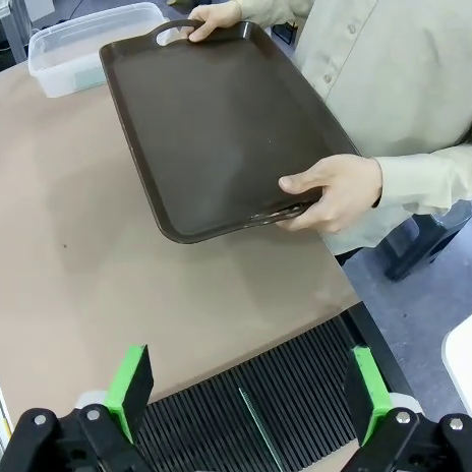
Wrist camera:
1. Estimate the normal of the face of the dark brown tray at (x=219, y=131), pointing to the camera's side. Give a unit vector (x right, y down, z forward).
(0.11, -0.45, -0.89)
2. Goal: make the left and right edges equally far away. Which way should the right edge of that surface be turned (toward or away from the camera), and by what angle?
turn it 6° toward the camera
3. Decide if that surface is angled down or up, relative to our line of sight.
up
